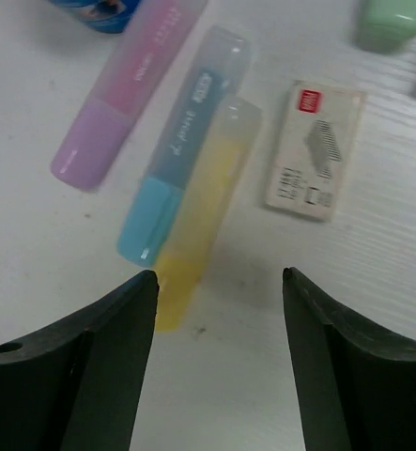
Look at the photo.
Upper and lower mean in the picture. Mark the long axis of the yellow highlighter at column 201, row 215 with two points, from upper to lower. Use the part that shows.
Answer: column 245, row 100 and column 156, row 329
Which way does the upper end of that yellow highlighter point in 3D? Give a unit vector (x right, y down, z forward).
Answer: x=0.36, y=-0.91, z=-0.21
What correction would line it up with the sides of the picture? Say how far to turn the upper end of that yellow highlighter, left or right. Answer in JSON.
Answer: {"turn": "left", "degrees": 21}
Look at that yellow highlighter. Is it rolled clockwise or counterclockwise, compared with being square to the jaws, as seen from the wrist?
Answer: Clockwise.
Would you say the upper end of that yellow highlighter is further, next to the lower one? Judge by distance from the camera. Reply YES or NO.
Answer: NO
